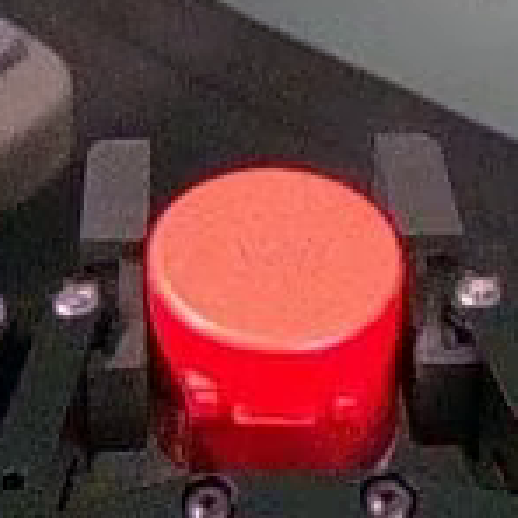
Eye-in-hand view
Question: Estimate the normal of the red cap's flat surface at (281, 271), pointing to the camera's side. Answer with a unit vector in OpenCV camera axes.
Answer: [0.01, -0.76, -0.65]

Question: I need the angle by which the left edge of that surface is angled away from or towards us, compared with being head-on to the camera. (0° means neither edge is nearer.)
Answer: 1 degree towards.

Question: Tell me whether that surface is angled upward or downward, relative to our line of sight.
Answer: Up.

